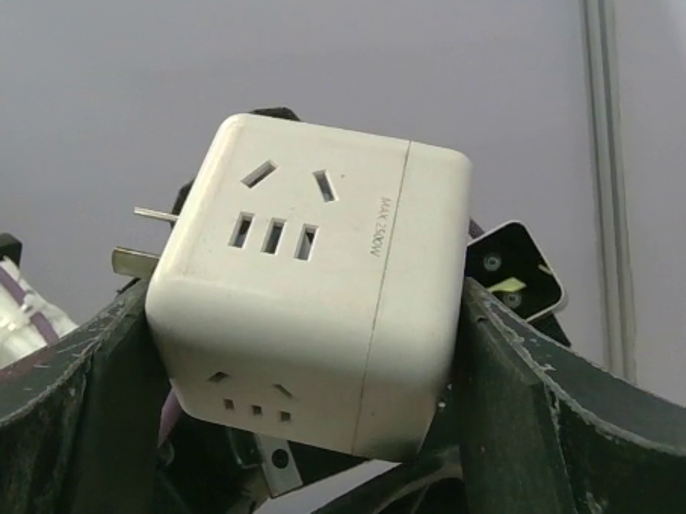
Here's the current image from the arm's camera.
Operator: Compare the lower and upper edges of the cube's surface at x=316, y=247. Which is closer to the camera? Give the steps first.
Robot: Normal (right, down, forward): [0.02, -0.57, -0.82]
Result: Lower
